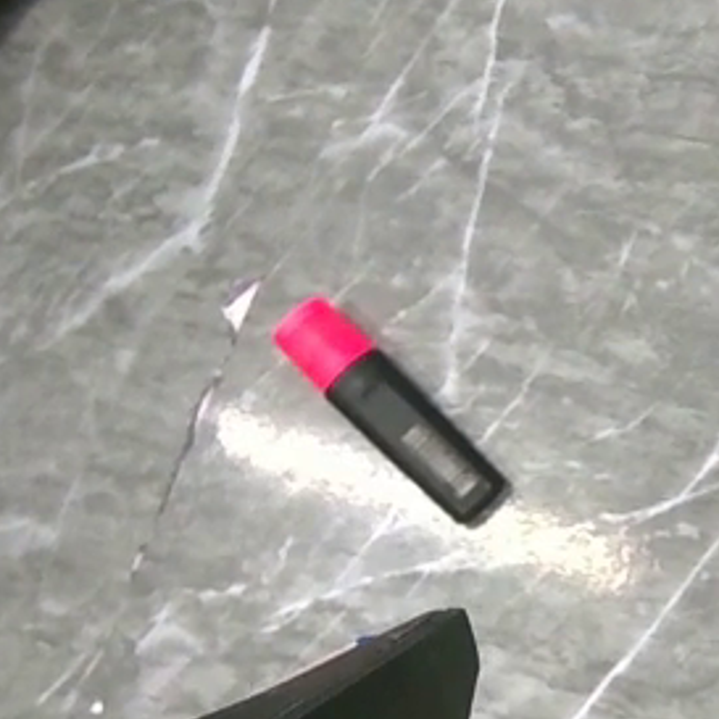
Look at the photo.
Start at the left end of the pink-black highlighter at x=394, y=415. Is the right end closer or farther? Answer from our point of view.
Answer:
Closer
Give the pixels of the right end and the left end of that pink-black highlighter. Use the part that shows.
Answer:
x=492, y=510 and x=290, y=312
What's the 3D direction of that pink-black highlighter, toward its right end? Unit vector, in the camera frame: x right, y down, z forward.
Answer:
x=0.62, y=0.65, z=-0.43
